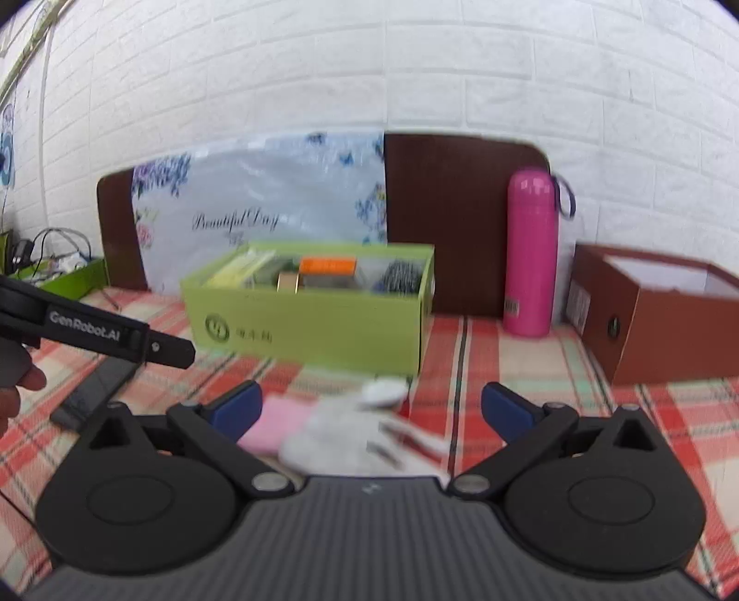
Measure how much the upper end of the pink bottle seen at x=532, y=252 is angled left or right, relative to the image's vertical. Right by 4°.
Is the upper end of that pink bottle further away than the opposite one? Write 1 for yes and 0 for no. 0
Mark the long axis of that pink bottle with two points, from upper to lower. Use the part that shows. x=535, y=168 and x=524, y=336
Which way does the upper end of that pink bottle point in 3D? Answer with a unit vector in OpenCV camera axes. x=-0.03, y=-0.95, z=-0.30
